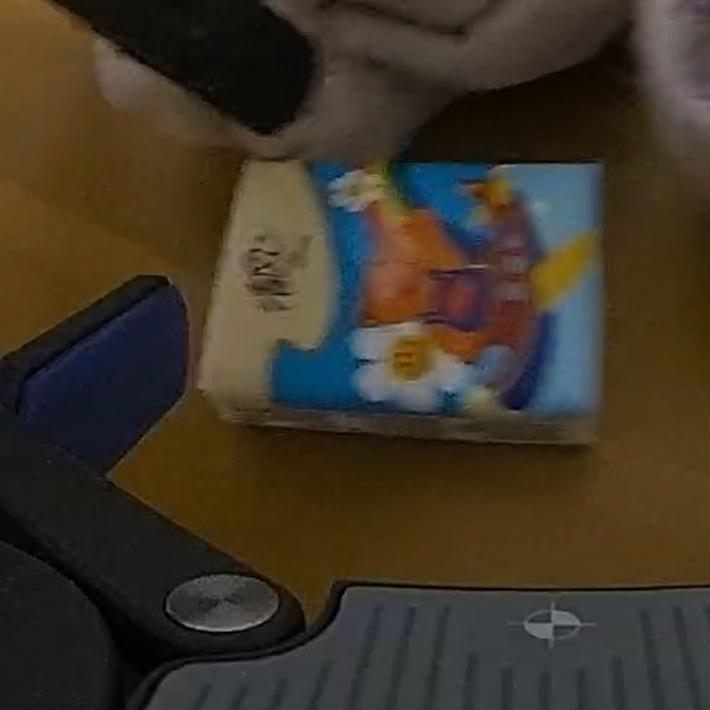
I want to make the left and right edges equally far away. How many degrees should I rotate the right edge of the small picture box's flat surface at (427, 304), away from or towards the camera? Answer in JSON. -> {"turn": "away", "degrees": 9}
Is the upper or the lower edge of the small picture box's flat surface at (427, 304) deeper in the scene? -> Upper
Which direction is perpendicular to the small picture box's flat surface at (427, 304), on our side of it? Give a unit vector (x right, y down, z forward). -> [-0.21, -0.25, -0.95]
